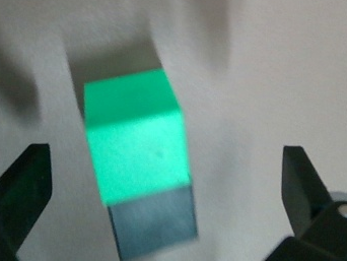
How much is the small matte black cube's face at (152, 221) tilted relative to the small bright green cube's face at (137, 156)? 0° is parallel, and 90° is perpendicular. 3°.
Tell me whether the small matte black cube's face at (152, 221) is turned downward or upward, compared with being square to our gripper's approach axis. Down.
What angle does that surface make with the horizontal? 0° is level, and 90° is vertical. 2°.
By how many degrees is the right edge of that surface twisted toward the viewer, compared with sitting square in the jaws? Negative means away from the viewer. -17
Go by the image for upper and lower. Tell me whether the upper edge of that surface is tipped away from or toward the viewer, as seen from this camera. Toward.
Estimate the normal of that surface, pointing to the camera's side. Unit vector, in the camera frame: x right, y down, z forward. x=0.25, y=0.54, z=-0.80
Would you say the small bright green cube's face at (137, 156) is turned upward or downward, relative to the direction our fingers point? Down.
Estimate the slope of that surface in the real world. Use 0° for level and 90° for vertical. 5°.
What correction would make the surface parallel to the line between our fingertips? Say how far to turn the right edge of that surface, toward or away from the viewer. Turn it toward the viewer by 15°.
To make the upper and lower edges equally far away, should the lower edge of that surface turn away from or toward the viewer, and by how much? Turn it toward the viewer by 34°.
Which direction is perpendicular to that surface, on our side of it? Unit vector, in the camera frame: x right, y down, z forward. x=0.23, y=0.50, z=-0.83
